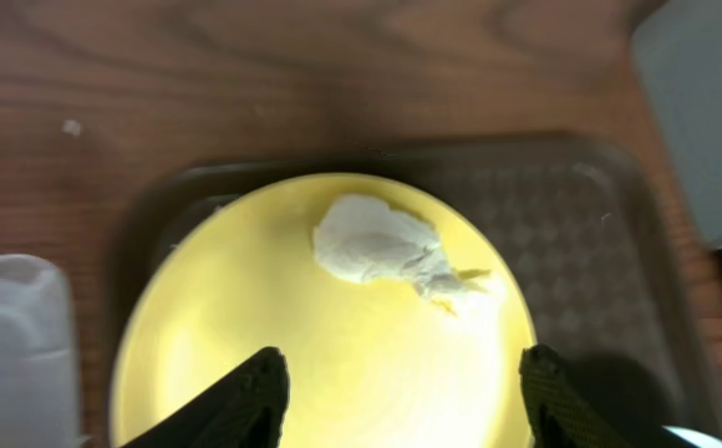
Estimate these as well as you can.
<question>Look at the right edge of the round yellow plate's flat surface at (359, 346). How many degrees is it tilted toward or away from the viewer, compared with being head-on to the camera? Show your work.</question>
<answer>Normal (right, down, forward): (0.10, -0.21, -0.97)
Result: 6 degrees away</answer>
